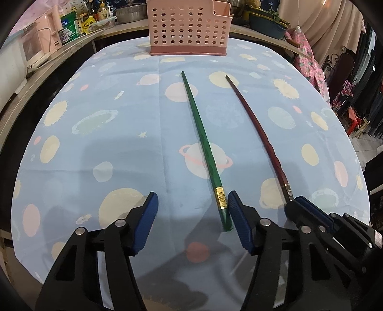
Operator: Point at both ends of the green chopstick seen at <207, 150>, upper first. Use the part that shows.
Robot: <182, 71> and <228, 231>
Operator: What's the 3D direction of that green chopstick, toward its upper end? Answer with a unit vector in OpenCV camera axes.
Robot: [-0.19, -0.86, 0.47]
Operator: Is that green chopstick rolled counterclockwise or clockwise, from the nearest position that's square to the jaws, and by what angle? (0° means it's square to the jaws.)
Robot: Counterclockwise by 16 deg.
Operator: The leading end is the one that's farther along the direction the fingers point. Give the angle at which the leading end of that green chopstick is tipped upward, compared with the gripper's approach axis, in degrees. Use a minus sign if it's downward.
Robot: 46
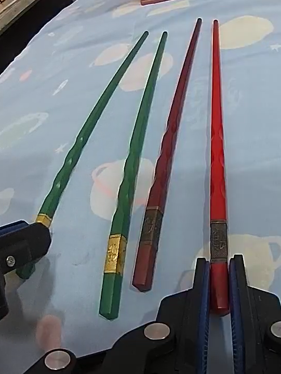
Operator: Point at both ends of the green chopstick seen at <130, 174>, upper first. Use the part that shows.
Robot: <165, 31> and <107, 319>
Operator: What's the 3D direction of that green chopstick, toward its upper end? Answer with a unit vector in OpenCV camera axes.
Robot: [0.13, -0.81, 0.57]
